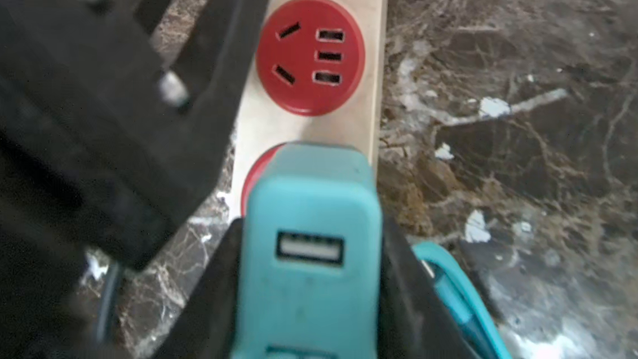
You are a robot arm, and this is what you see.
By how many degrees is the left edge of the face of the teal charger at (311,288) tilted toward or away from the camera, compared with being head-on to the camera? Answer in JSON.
{"direction": "away", "degrees": 3}
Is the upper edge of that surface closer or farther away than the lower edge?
closer
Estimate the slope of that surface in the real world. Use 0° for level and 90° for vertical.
12 degrees
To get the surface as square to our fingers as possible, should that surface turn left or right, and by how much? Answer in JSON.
{"turn": "right", "degrees": 3}
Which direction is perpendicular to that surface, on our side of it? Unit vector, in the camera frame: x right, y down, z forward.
(-0.03, 0.24, -0.97)
